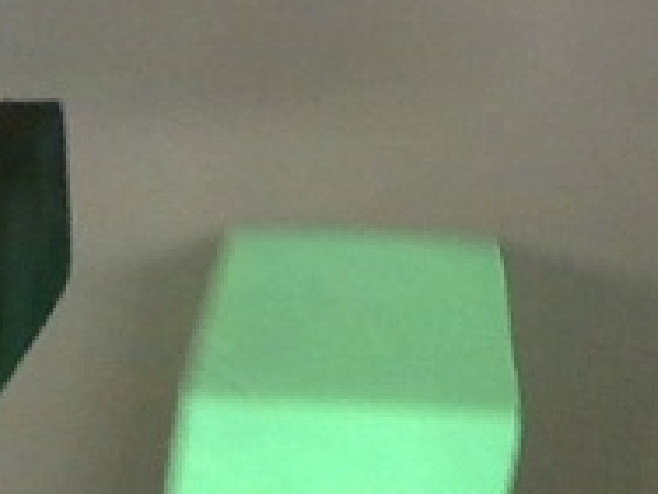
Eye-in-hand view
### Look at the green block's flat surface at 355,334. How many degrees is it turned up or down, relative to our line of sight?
56° up.

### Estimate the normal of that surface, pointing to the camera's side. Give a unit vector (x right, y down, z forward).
x=0.09, y=-0.86, z=-0.51

